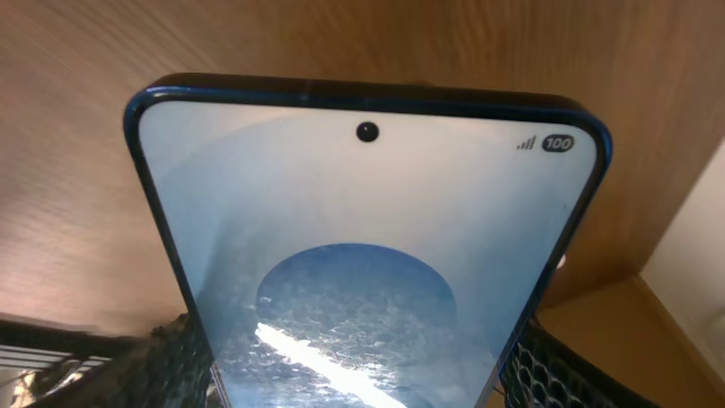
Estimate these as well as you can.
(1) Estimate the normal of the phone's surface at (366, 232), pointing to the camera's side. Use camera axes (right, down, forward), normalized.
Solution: (-0.04, 0.53, -0.85)
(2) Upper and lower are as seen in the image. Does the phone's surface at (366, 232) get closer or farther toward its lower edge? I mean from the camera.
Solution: Farther.
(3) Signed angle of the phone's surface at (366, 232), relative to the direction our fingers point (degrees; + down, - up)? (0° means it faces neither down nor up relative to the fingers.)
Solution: 6
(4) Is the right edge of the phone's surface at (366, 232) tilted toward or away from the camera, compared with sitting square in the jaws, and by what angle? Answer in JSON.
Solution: {"direction": "toward", "degrees": 2}
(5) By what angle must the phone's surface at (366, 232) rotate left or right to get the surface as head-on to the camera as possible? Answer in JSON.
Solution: {"turn": "right", "degrees": 2}
